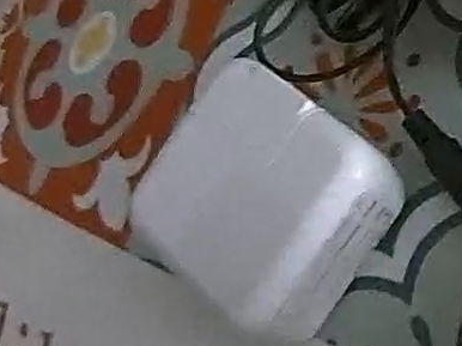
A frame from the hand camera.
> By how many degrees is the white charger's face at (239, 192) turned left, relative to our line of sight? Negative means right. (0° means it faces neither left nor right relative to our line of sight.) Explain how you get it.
Normal (right, down, forward): x=-0.51, y=-0.26, z=-0.82
Result: 31
